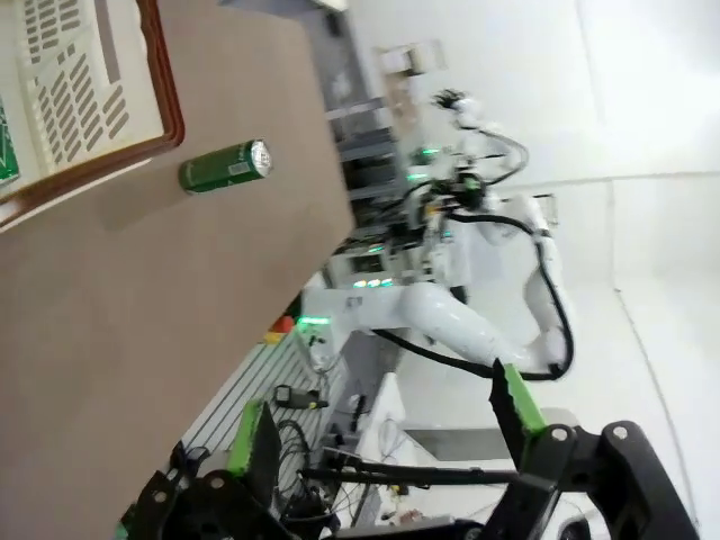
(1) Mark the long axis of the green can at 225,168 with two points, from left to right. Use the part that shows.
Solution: 179,181 and 270,156
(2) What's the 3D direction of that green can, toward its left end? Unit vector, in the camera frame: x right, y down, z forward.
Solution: [-0.94, 0.09, 0.33]
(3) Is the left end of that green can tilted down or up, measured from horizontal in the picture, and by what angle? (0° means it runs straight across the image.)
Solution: Down by 15 degrees
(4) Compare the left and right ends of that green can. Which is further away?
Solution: The left end
